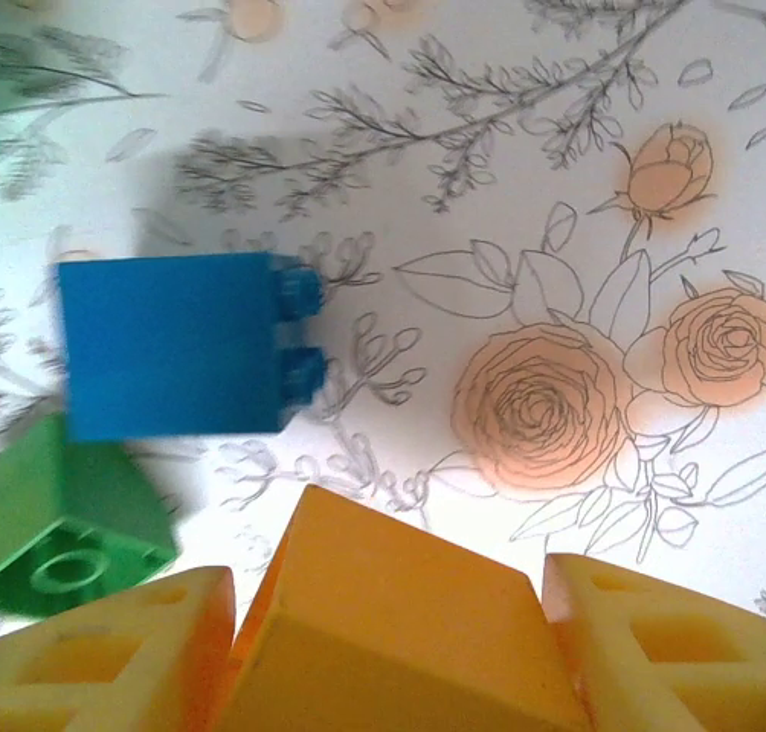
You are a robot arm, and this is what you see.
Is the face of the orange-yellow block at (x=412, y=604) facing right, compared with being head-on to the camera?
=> Yes.
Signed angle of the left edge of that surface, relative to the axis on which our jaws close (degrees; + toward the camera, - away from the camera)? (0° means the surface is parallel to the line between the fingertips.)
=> 27
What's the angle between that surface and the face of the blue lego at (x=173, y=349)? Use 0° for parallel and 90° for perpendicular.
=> 86°.
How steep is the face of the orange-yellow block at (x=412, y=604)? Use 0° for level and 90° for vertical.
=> 86°.
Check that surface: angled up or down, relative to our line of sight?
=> Up.
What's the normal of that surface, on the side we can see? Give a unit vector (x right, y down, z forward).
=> (0.44, -0.87, -0.23)
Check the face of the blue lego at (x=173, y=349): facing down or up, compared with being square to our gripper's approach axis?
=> Up.
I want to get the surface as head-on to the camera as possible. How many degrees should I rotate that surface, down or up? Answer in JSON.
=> {"turn": "up", "degrees": 8}
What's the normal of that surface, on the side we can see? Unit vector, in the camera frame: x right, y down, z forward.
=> (-0.04, 0.15, -0.99)
